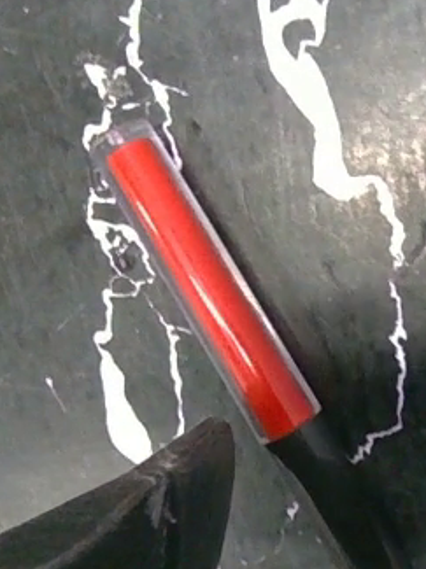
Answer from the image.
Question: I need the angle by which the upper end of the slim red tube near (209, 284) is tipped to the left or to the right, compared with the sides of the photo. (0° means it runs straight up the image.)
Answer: 31 degrees left

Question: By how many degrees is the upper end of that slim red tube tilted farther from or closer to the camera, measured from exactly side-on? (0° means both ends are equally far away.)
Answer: 7 degrees farther

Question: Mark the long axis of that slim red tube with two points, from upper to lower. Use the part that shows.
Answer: (115, 127) and (295, 430)

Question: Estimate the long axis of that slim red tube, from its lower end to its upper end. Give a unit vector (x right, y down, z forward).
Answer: (-0.50, -0.86, 0.12)

